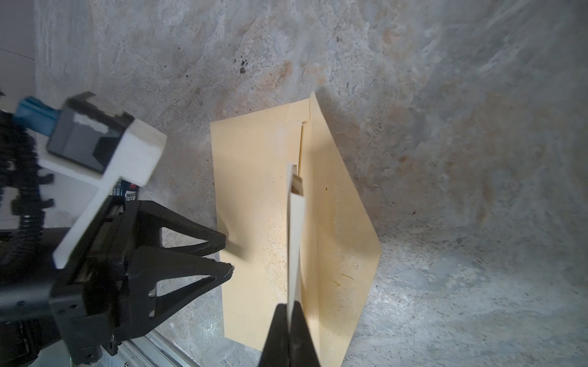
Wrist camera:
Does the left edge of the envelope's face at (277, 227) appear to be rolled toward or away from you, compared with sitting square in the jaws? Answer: away from me
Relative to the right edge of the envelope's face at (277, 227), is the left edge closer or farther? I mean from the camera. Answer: farther
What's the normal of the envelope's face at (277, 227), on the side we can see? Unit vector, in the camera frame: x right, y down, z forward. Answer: (-0.41, 0.02, -0.91)
